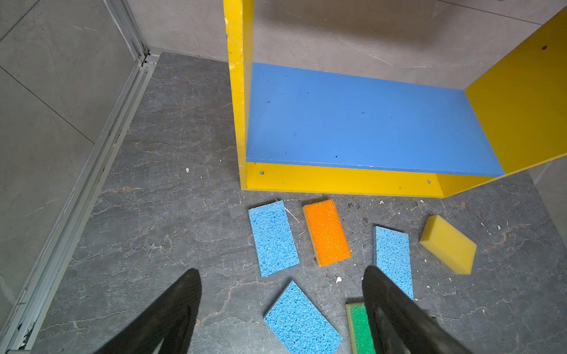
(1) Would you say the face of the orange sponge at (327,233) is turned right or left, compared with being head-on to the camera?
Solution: right
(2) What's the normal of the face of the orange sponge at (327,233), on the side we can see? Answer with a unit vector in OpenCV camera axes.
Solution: [0.15, -0.38, -0.91]
